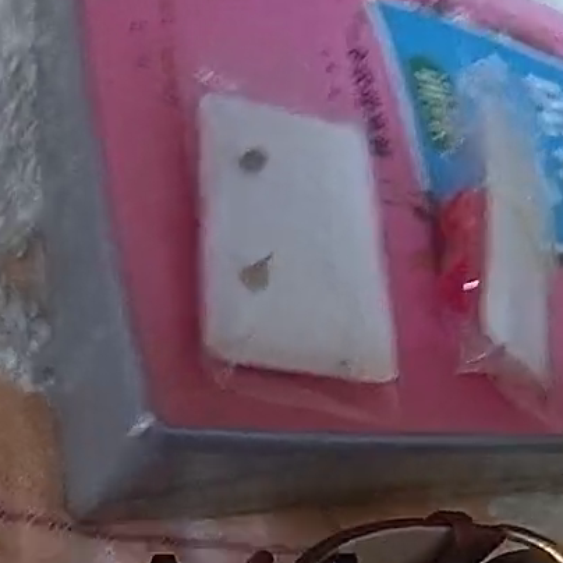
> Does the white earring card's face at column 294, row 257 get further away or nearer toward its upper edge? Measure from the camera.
further away
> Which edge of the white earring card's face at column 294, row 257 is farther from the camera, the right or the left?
the right edge
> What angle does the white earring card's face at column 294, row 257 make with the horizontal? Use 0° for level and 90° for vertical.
4°
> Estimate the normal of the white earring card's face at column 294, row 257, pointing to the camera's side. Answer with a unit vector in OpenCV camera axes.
x=0.45, y=-0.45, z=-0.77
